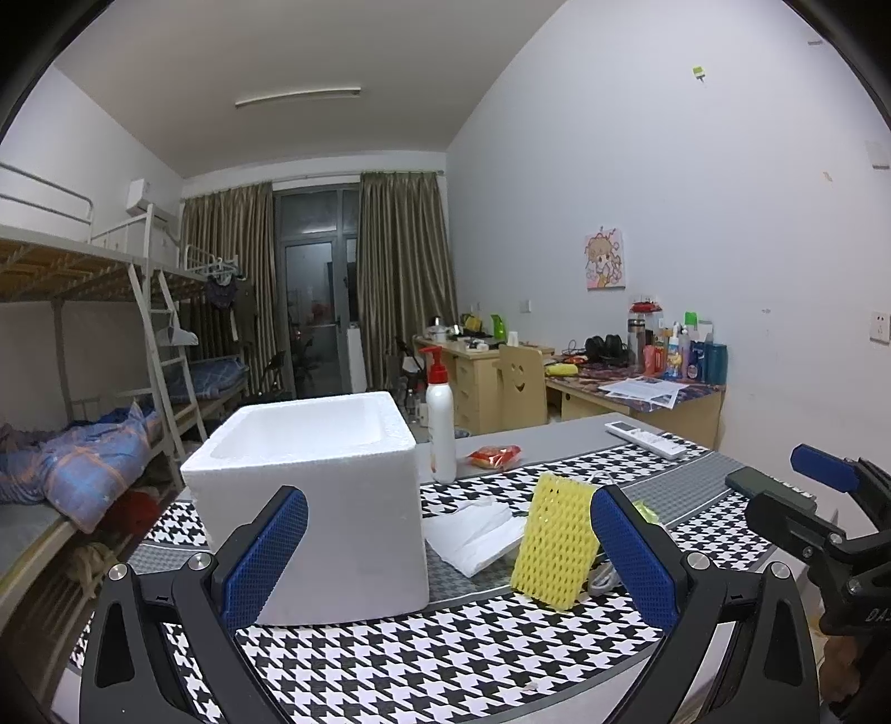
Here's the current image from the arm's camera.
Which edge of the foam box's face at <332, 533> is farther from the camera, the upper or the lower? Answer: the lower edge
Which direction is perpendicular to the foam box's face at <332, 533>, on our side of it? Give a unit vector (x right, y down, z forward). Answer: x=0.27, y=0.13, z=-0.95
